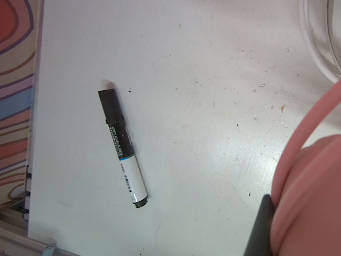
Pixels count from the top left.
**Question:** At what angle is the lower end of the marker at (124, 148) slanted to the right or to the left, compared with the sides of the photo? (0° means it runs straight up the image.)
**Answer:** to the right by 17°

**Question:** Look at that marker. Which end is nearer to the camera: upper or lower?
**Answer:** the upper end

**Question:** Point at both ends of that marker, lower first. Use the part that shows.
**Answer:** (141, 206) and (106, 89)

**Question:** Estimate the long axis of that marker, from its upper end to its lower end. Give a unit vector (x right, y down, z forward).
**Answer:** [0.27, 0.95, 0.15]

